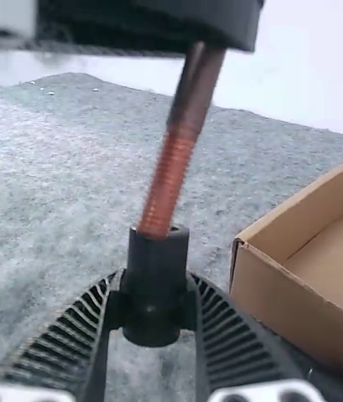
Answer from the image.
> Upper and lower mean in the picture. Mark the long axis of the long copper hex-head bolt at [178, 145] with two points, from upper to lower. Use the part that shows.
[207, 43] and [151, 238]
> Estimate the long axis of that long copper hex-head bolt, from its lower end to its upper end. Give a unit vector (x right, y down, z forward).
[0.26, -0.89, -0.38]
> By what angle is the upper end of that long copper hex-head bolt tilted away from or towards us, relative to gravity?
away by 6°
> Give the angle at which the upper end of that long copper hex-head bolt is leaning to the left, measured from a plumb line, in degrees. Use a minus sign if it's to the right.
-16
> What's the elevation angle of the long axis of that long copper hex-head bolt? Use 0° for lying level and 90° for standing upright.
73°
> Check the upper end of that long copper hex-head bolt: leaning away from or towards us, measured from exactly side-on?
towards
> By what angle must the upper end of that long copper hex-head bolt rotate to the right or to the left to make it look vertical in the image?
turn it left by 16°
